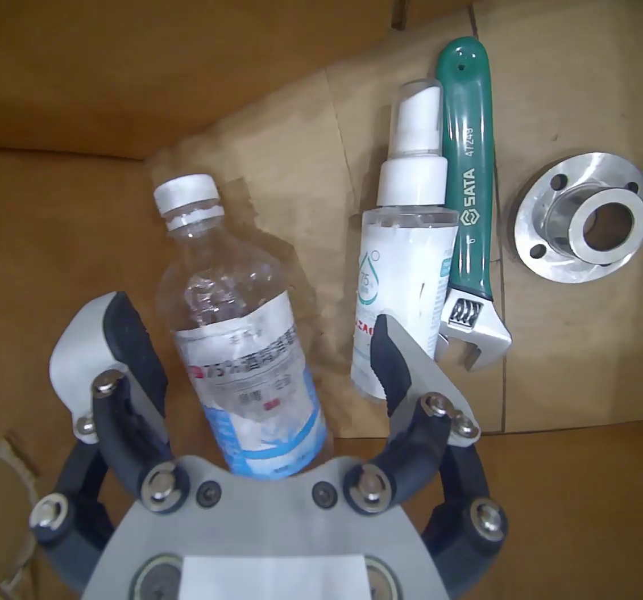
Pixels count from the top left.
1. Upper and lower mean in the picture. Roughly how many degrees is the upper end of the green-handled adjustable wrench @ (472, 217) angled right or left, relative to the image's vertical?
left by 1°
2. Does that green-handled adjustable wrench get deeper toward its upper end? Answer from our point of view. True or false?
false
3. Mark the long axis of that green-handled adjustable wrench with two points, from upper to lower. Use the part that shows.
(463, 37) and (468, 370)
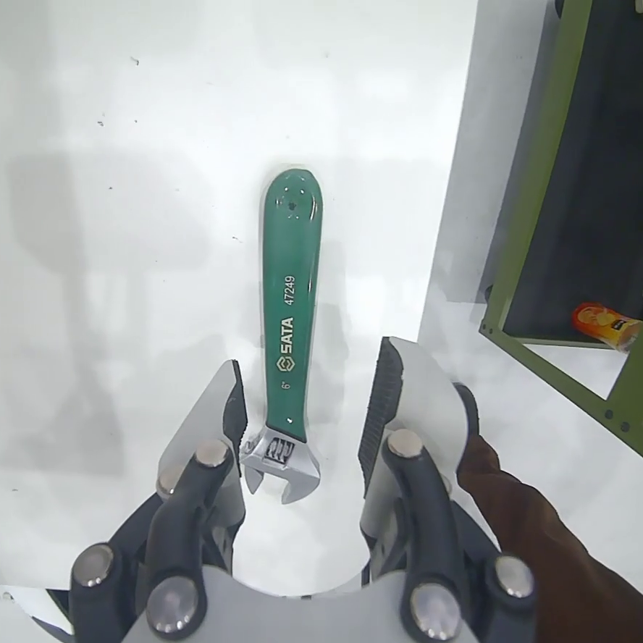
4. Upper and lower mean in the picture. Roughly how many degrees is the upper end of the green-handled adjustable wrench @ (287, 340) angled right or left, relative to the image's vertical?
right by 3°
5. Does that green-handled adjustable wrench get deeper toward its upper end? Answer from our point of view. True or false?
false
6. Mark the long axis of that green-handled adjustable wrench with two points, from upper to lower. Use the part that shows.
(295, 168) and (278, 502)
